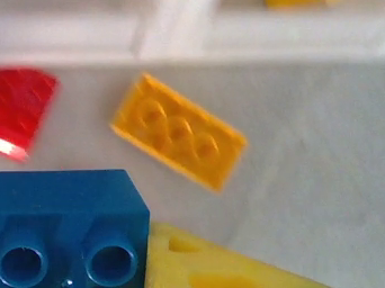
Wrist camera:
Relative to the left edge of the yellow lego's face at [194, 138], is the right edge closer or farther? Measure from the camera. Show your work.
Normal (right, down, forward): [0.43, 0.08, -0.90]
Result: Farther
